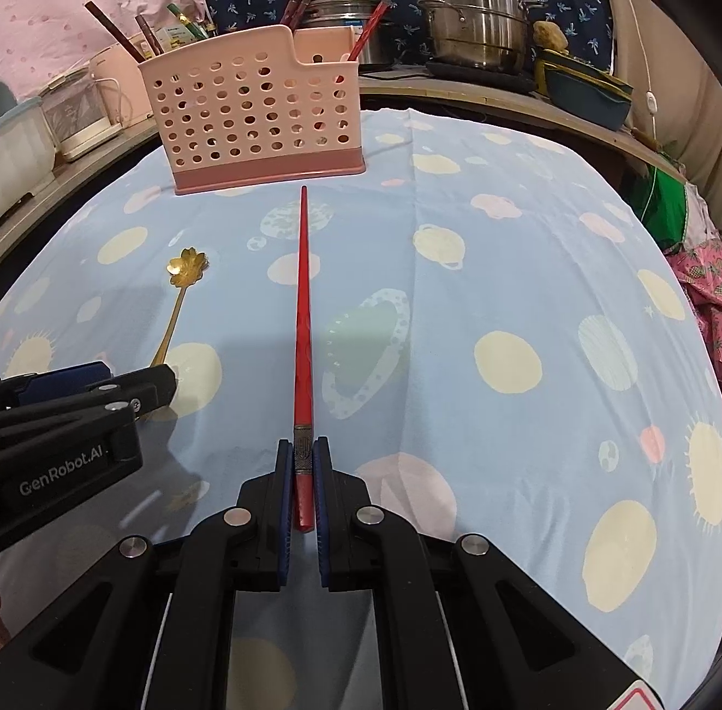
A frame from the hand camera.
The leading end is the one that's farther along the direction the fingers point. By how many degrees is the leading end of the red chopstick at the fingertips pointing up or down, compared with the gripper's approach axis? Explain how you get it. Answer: Ends: upper <303, 185>; lower <303, 531>
Axis, lower to upper (right, down, forward): [-0.10, -0.79, 0.60]
Fingers: [-0.16, -0.22, 0.96]
Result: Up by 40°.
